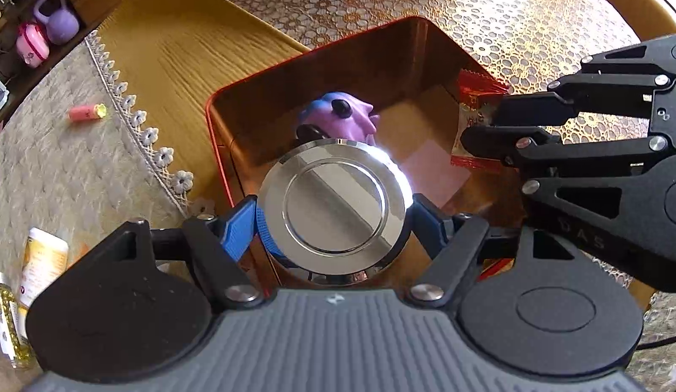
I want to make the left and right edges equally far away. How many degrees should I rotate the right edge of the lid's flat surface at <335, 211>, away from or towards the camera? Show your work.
Normal (right, down, forward): (-0.02, -0.32, -0.95)
Result: Turn it 1° away from the camera.

